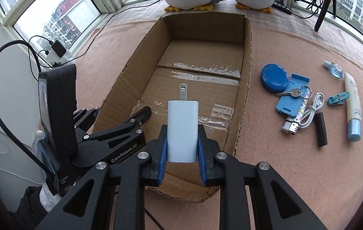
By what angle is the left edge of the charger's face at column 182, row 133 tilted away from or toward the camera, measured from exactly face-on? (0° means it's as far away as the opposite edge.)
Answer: Toward by 1 degree.
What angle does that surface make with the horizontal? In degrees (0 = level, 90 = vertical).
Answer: 21 degrees.
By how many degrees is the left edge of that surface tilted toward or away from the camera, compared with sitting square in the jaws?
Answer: Toward by 1 degree.
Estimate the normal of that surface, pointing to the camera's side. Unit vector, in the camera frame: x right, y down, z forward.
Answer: (0.02, -0.10, -0.99)
